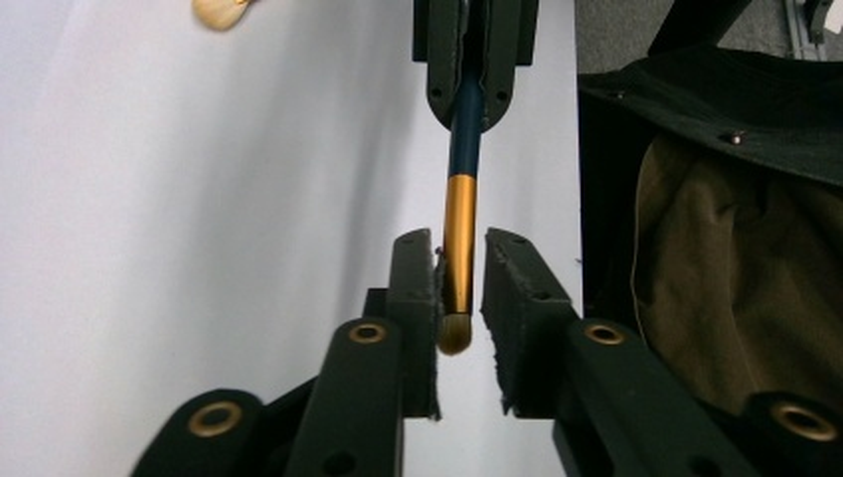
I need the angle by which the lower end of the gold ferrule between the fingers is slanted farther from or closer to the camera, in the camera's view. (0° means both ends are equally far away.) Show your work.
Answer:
Ends: lower (456, 313); upper (464, 175)
Axis, upper to lower (right, down, forward): [-0.07, 0.99, -0.10]
Result: closer by 5°
